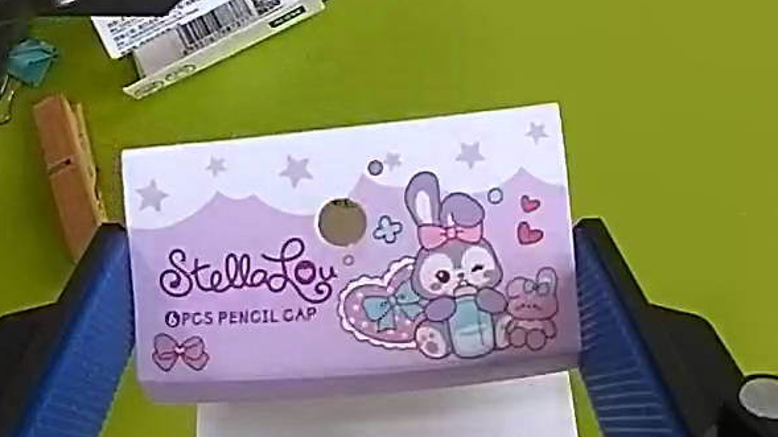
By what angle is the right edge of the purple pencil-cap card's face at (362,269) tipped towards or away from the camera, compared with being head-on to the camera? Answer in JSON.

{"direction": "towards", "degrees": 5}

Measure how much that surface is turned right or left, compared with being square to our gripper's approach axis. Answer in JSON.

{"direction": "left", "degrees": 8}

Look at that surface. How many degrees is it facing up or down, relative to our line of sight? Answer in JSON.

{"direction": "up", "degrees": 1}

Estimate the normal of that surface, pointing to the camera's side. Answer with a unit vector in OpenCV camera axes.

[-0.05, -0.07, -1.00]

